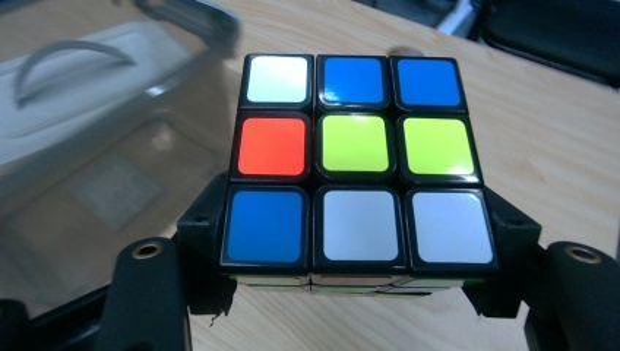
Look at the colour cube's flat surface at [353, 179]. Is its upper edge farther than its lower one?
Yep
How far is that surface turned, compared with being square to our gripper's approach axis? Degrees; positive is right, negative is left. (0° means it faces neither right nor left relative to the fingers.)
-2
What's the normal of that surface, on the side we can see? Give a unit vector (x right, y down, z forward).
[-0.02, -0.39, -0.92]
